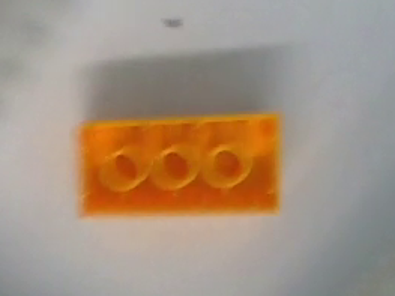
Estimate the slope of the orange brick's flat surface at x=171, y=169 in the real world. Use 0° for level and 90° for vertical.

3 deg

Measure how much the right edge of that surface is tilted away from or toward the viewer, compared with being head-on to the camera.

1 deg away from the viewer

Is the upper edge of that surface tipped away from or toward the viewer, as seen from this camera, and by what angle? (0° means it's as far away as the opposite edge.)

3 deg toward the viewer

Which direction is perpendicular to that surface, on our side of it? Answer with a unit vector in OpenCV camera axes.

(0.05, 0.02, -1.00)

